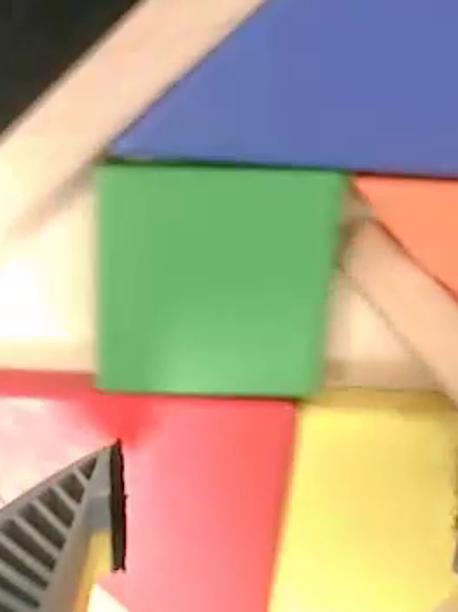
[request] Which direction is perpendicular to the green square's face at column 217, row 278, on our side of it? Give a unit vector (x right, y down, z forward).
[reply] x=0.06, y=0.34, z=-0.94
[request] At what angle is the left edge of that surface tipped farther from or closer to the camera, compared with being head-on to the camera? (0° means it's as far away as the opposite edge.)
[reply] closer by 3 degrees
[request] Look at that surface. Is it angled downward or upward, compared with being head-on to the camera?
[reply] down
